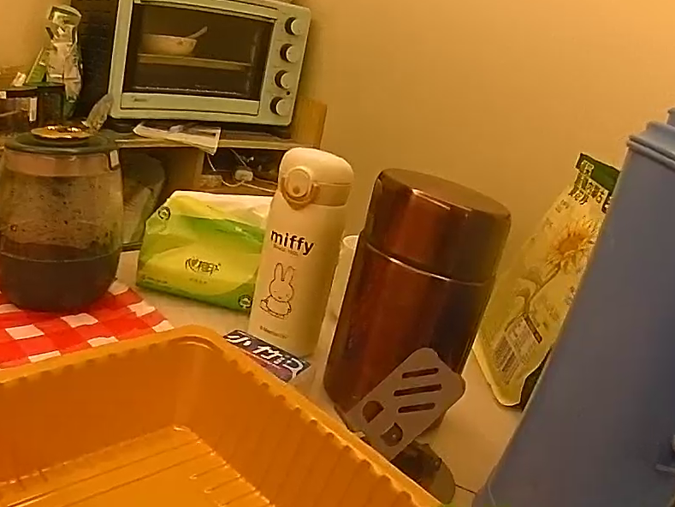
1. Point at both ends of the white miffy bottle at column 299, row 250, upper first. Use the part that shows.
column 318, row 149 and column 280, row 351
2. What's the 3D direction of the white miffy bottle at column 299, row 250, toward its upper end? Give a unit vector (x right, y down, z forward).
x=0.21, y=-0.93, z=-0.30
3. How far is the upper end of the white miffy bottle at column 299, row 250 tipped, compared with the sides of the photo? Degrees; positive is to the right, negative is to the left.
11
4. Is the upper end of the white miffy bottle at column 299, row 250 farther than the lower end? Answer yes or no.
No
